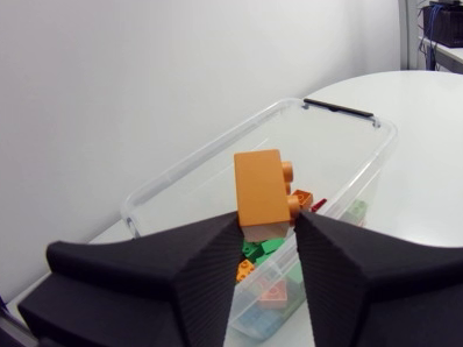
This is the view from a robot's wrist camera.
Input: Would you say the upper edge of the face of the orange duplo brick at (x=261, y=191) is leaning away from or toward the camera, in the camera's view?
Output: Away
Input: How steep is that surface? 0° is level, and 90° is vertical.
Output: 30 degrees
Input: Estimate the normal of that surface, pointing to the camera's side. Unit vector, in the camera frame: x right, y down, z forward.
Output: (-0.14, -0.39, -0.91)
